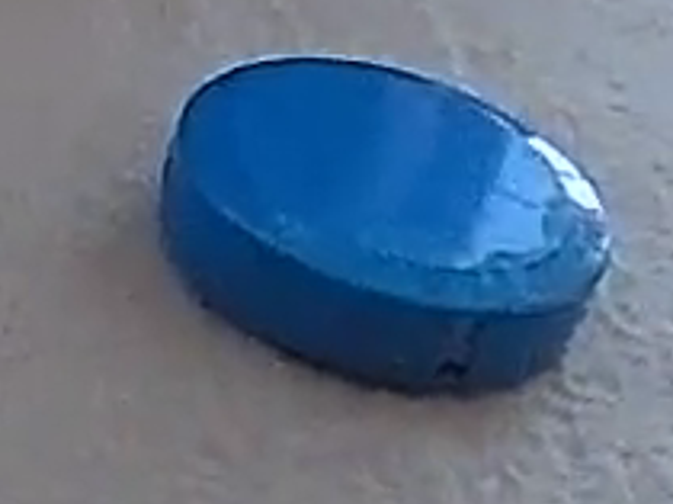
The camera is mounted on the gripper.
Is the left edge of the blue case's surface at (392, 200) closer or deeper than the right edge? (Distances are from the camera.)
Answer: closer
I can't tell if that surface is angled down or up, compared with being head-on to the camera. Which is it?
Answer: up
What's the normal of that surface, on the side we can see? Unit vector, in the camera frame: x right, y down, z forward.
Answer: [0.26, -0.79, -0.56]
